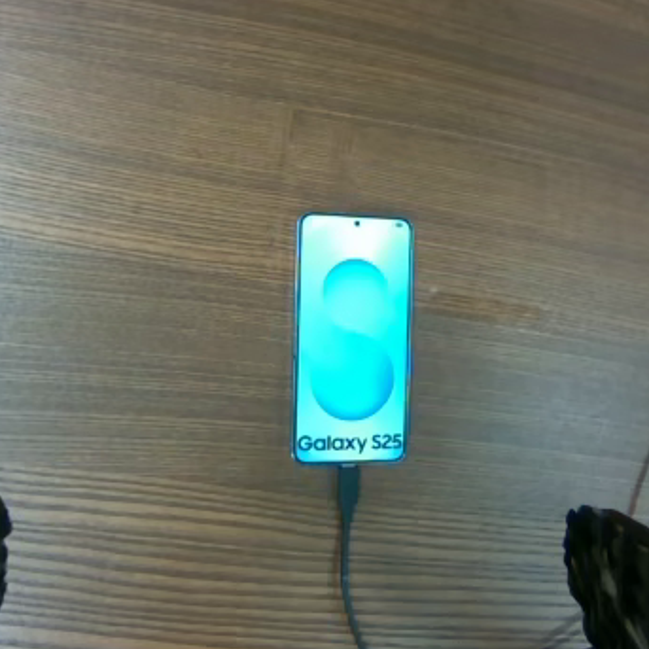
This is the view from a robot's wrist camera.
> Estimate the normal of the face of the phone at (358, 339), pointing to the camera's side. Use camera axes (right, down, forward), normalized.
x=0.24, y=0.03, z=-0.97
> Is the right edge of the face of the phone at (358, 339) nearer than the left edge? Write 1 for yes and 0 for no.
0
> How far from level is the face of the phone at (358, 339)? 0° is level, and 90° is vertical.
2 degrees.
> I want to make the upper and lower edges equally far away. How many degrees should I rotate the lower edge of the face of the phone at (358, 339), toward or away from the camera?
Turn it 3 degrees toward the camera.
